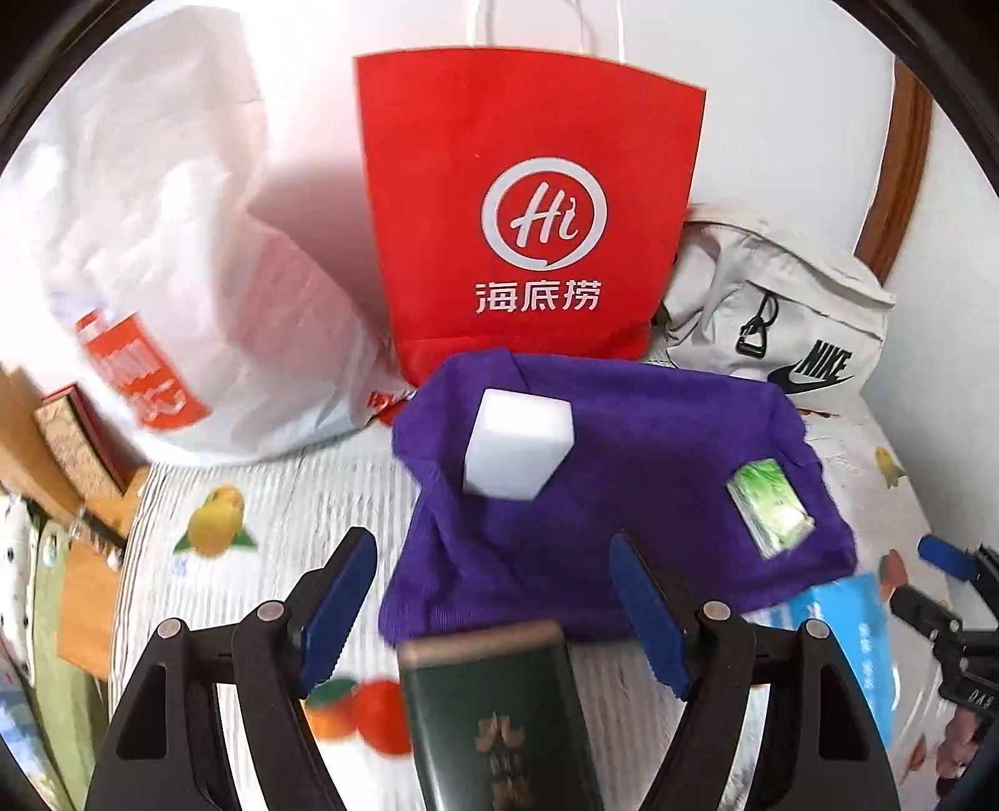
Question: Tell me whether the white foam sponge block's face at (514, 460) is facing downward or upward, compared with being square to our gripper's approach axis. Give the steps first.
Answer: Normal (right, down, forward): x=-0.04, y=0.75, z=-0.66
Fingers: x=-0.03, y=-0.19, z=0.98
Result: downward

